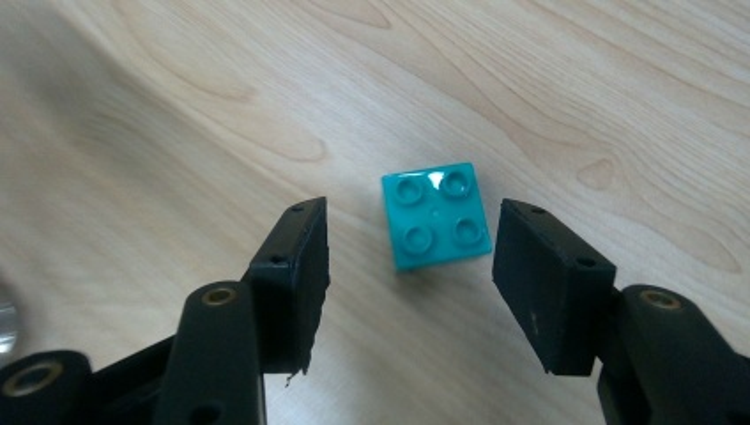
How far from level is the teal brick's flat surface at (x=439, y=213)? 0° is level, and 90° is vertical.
6°

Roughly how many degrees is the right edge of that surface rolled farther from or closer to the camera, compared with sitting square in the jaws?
closer to the camera by 3°

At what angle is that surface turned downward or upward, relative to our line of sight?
upward by 7°

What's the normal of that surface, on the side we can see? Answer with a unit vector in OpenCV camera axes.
(-0.04, -0.13, -0.99)

